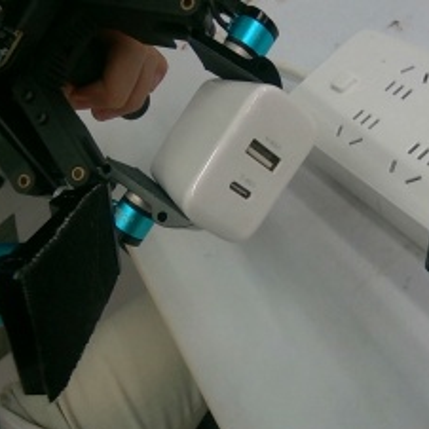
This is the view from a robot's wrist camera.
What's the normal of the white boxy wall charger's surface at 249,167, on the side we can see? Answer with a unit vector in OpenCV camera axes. (0.22, 0.30, -0.93)
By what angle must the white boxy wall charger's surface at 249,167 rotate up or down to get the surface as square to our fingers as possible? Turn it 3° up.
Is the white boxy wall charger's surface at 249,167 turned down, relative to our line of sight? Yep.
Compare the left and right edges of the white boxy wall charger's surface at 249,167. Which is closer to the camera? Left.
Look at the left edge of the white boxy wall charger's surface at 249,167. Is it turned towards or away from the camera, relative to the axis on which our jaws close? Towards.
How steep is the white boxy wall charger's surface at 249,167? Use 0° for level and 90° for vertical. 65°.
